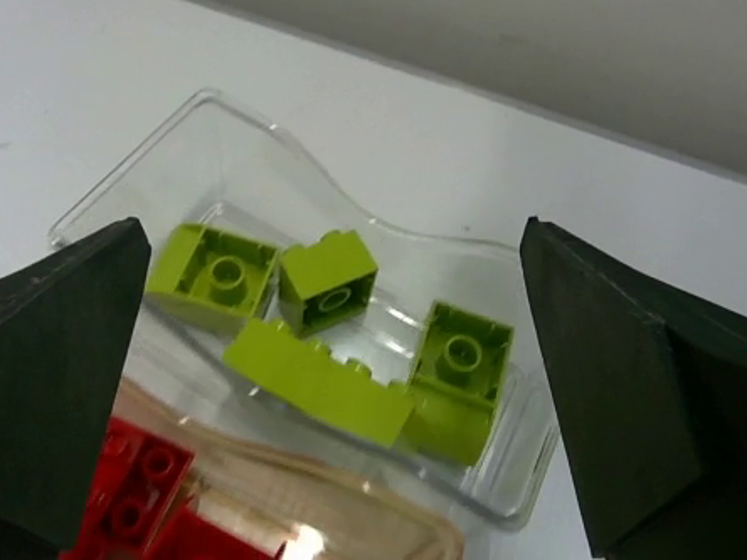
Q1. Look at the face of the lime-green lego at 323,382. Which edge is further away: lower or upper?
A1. The upper edge.

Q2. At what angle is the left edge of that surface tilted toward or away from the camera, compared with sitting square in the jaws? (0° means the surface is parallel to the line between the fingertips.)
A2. 5 degrees toward the camera.

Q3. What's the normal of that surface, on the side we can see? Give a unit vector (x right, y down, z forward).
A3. [0.10, -0.49, -0.86]

